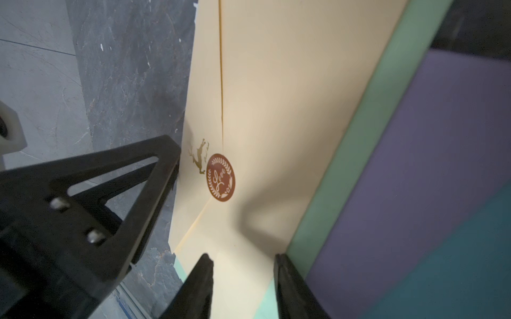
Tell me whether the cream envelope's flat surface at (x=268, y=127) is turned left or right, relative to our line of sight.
left
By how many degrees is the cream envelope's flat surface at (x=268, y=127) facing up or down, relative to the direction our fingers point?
up by 13 deg
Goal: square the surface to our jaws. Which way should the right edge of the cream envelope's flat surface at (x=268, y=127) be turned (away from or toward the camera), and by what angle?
turn it away from the camera by 37 deg
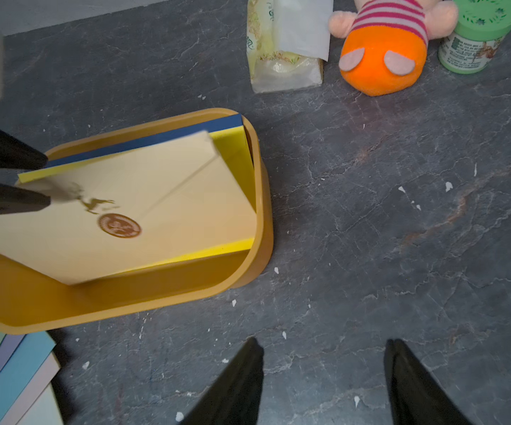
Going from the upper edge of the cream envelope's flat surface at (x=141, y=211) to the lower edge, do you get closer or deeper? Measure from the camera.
deeper
